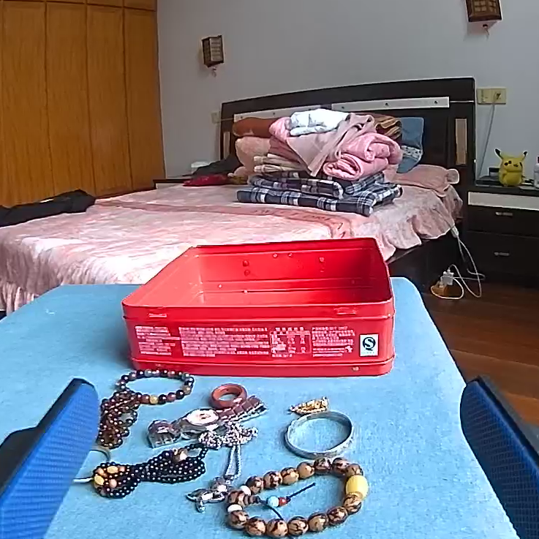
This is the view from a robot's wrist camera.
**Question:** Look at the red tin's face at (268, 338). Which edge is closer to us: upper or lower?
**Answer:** Upper

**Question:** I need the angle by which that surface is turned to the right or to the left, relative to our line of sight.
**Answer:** 10° left

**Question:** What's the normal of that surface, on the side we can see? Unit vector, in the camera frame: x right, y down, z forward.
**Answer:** (-0.15, 0.28, -0.95)

